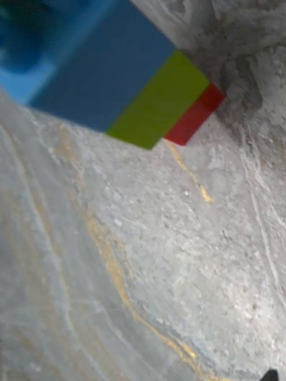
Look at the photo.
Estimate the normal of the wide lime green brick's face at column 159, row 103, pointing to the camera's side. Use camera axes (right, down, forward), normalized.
x=0.58, y=0.64, z=-0.51
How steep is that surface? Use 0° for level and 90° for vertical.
88 degrees
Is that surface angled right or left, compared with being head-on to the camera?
Right
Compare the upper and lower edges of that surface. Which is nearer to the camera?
The upper edge
